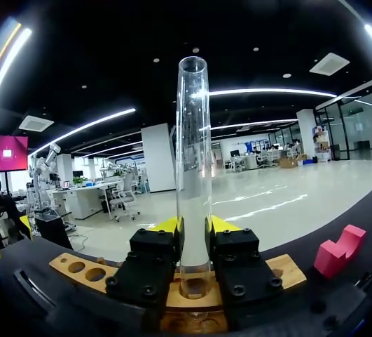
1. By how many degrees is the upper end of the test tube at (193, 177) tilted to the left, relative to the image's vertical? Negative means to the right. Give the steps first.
Ends: upper (194, 56); lower (196, 298)
Result: 0
